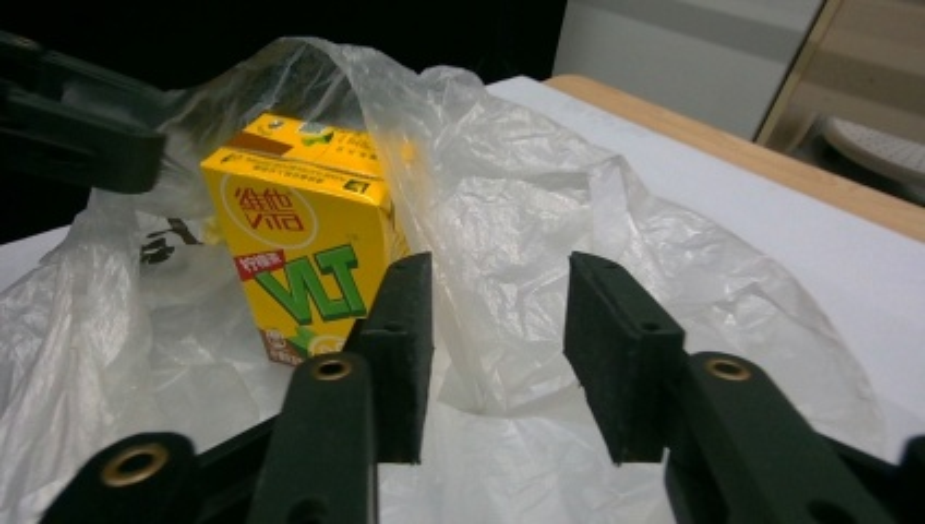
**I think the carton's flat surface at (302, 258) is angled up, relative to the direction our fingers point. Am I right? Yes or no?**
No.

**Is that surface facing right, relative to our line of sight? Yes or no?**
No.

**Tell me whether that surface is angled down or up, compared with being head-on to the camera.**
Down.

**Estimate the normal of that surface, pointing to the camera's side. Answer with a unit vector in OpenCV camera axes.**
(-0.21, 0.65, -0.73)

